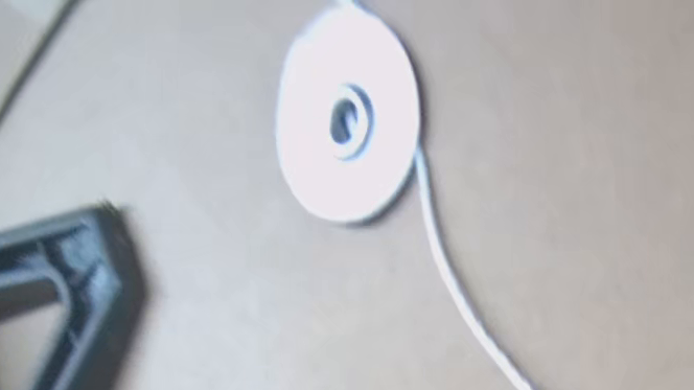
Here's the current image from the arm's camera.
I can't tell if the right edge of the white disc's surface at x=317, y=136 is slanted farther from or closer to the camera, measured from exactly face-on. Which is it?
Closer to the camera
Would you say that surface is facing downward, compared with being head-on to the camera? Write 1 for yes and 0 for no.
0
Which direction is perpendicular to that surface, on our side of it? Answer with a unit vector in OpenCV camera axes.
(-0.57, -0.24, -0.78)
